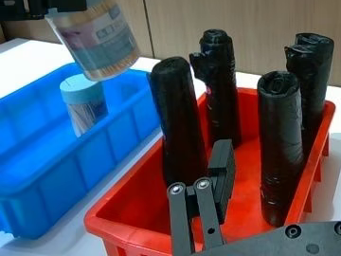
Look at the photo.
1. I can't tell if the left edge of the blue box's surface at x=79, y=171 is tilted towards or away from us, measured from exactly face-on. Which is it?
Towards.
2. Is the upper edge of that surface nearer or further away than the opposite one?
Nearer.
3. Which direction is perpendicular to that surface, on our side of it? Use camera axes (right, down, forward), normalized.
x=0.84, y=0.24, z=-0.49
